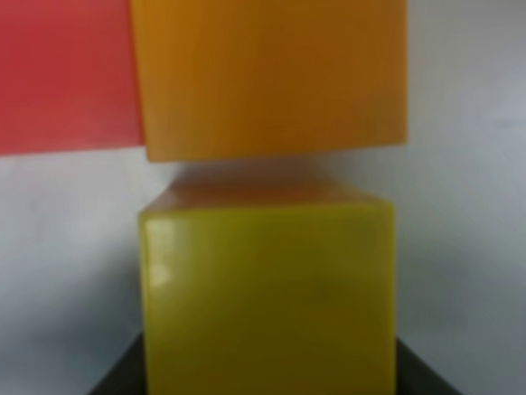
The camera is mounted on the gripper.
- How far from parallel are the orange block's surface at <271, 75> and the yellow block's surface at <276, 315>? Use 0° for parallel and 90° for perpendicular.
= 3°
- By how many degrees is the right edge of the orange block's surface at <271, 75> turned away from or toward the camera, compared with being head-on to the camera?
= 4° away
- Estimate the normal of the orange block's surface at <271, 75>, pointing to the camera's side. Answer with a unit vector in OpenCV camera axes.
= (0.06, 0.12, -0.99)
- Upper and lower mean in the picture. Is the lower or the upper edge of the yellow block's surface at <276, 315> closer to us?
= upper
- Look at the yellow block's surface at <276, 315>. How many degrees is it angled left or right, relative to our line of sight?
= 4° right
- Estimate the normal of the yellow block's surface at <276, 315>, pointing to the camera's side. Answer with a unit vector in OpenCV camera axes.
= (0.05, 0.17, -0.98)
